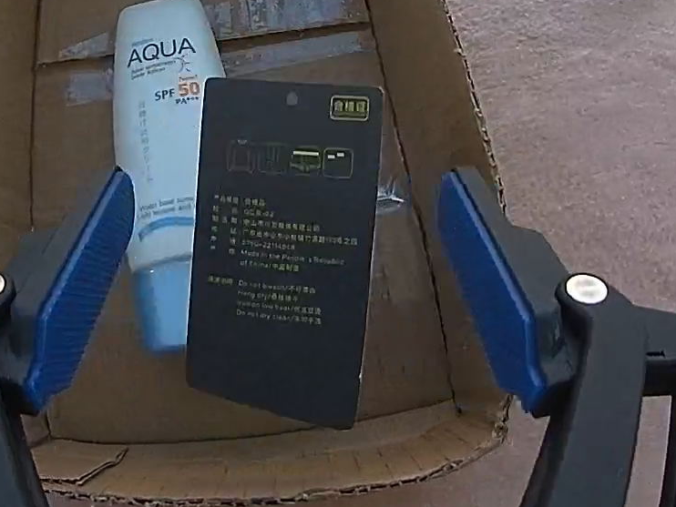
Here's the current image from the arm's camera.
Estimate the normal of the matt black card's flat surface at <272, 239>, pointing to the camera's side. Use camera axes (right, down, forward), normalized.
(-0.15, 0.22, -0.96)
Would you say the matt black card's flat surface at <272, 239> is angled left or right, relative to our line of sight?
left
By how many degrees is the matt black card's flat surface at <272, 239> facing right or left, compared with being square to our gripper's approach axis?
16 deg left
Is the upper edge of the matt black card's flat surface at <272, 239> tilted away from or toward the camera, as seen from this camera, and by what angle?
12 deg toward
